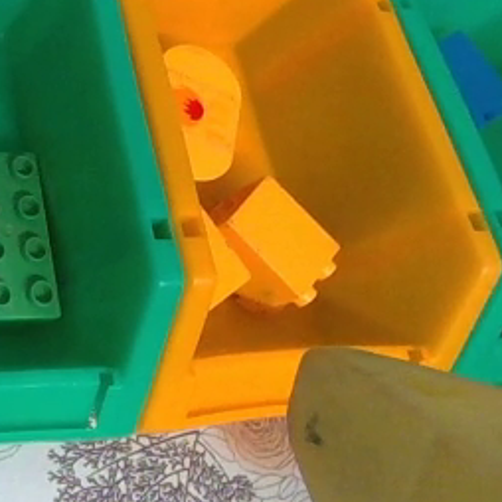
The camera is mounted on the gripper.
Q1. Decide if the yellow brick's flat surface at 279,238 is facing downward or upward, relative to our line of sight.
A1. Upward

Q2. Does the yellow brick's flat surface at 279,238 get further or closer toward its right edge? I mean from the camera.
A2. Further

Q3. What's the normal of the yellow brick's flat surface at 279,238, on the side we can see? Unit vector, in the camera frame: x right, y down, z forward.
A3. x=0.56, y=-0.27, z=-0.79

